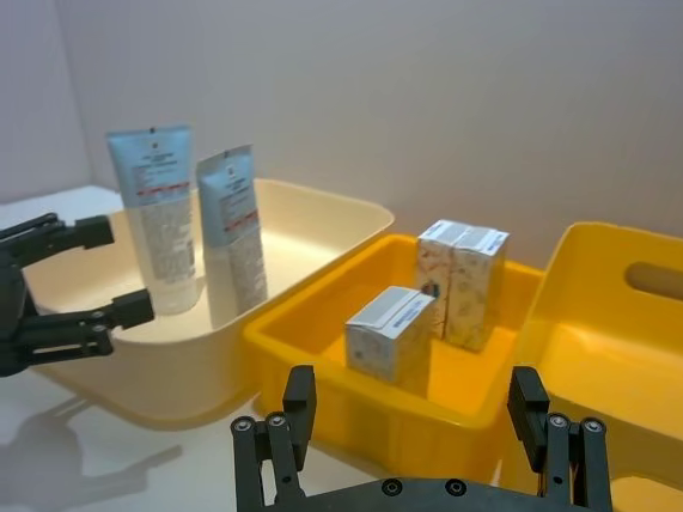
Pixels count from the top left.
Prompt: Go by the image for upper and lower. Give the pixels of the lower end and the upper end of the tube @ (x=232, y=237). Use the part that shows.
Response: (x=243, y=324) and (x=221, y=146)

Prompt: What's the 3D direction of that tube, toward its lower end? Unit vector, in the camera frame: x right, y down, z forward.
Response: [0.03, 0.96, 0.29]

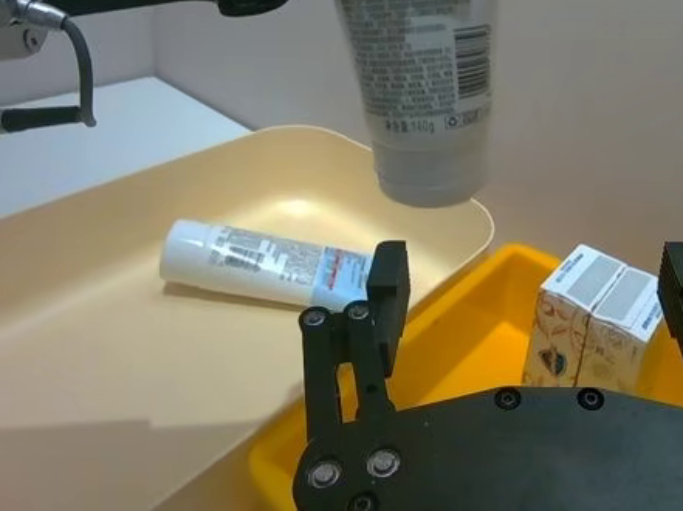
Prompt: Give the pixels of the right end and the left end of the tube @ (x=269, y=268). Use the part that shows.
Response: (x=367, y=285) and (x=163, y=249)

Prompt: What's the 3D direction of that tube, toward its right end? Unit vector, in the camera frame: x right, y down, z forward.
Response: [0.98, 0.20, 0.06]

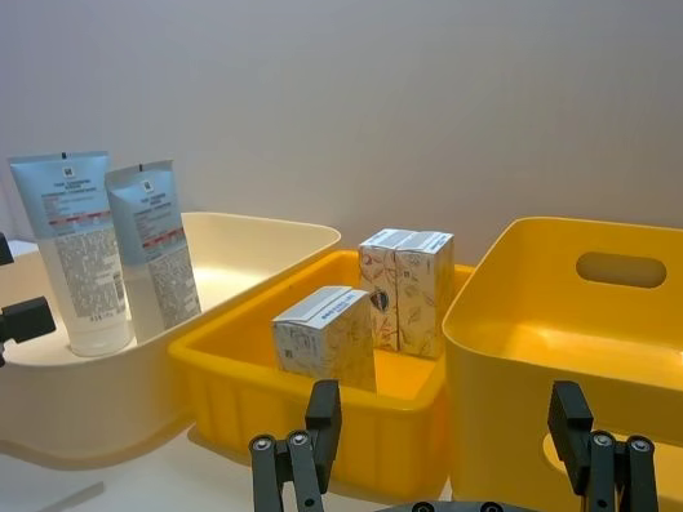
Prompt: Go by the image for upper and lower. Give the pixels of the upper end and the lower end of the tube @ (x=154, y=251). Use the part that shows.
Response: (x=139, y=162) and (x=170, y=337)

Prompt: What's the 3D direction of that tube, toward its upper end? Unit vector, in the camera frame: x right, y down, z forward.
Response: [-0.09, -0.99, -0.12]

